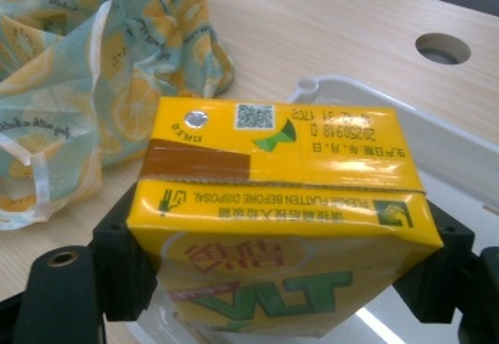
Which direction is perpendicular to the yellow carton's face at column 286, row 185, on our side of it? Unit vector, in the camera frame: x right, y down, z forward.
[0.05, -0.53, -0.85]
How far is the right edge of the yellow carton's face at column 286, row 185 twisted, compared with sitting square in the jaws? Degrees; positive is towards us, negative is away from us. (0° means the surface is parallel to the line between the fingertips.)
0
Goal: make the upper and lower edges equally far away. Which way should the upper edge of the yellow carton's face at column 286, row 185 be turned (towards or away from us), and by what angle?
turn it towards us by 30°
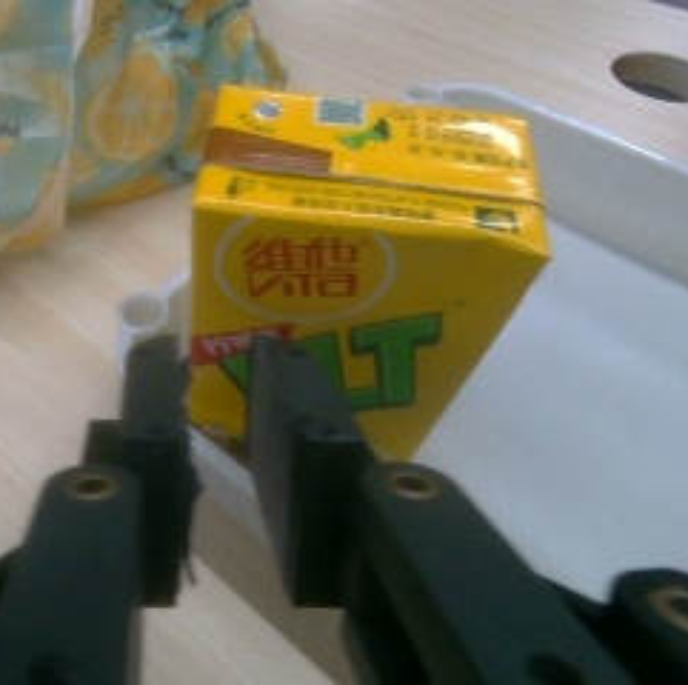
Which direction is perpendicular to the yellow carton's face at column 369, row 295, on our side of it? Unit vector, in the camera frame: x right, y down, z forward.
[0.00, 0.77, -0.64]
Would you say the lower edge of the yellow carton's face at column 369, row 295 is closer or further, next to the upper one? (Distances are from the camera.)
further
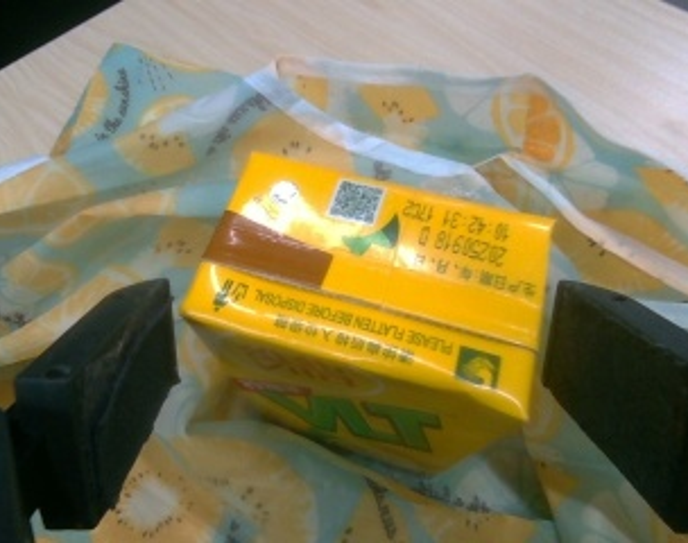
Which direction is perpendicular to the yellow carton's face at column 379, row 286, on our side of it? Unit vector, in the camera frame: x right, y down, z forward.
[-0.02, -0.39, -0.92]
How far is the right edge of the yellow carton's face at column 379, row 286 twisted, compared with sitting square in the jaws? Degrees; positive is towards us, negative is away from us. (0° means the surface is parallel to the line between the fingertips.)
5
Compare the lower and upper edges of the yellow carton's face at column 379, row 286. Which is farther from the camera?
upper
